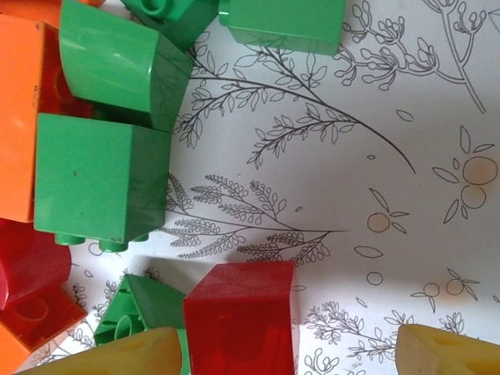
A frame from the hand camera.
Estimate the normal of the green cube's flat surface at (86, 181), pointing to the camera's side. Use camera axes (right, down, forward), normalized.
x=-0.15, y=0.06, z=-0.99
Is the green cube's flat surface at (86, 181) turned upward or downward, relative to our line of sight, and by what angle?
4 degrees downward
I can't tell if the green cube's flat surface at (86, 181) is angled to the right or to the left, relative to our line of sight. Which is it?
To the left
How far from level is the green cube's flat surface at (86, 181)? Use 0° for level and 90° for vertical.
1 degree
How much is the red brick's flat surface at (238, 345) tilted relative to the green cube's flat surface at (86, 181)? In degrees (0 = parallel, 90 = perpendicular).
2 degrees
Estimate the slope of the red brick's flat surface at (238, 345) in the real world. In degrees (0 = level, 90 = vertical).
1 degree
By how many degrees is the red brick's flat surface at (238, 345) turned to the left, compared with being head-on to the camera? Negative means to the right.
12
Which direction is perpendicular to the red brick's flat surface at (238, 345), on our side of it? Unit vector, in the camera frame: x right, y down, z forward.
x=-0.17, y=0.04, z=-0.99
